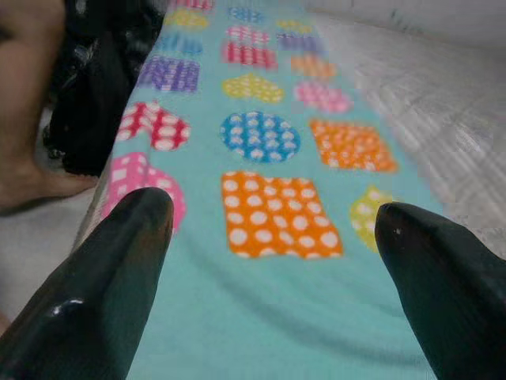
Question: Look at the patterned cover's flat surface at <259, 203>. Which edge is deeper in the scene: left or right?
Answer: The right edge.

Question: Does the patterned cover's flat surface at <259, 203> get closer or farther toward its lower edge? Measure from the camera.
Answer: Closer.

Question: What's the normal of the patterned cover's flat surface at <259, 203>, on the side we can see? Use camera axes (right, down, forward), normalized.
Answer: (0.17, -0.72, -0.67)

